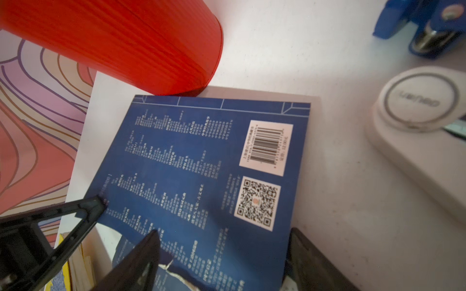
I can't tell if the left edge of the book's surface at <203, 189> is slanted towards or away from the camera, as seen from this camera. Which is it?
away

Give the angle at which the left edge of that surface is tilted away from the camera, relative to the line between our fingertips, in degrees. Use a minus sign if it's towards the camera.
25

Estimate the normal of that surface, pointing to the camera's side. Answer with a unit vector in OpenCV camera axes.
[-0.38, -0.31, -0.87]

